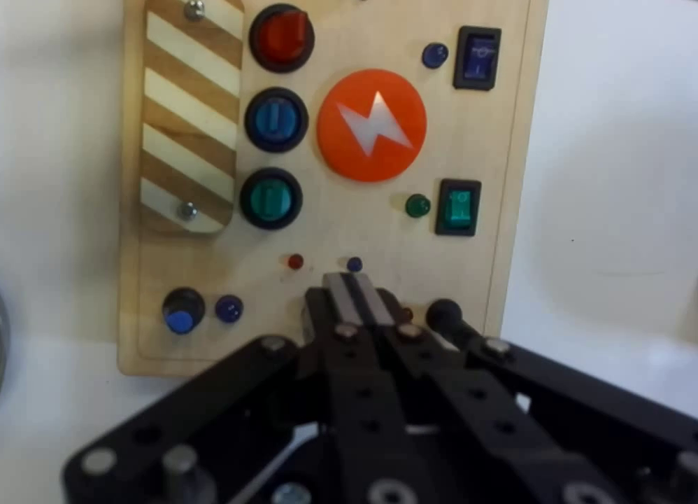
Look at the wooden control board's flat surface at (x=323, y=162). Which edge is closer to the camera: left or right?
the left edge
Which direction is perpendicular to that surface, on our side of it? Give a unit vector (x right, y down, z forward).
(0.28, 0.23, -0.93)
